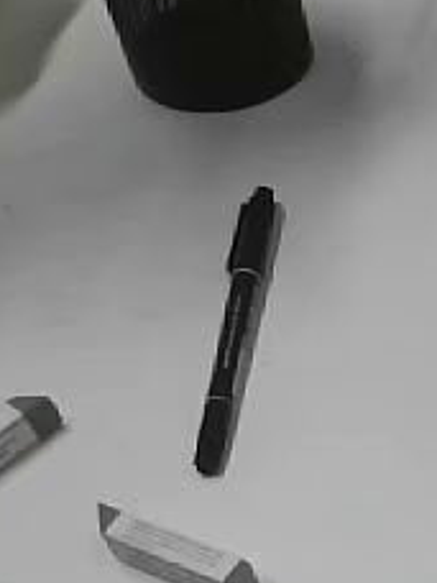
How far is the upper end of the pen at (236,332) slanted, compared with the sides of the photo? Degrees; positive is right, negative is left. 12
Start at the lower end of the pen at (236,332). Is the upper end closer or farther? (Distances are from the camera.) farther
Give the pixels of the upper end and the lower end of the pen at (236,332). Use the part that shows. (266,187) and (206,474)
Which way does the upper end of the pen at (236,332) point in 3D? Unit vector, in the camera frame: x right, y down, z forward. [0.17, -0.71, 0.69]
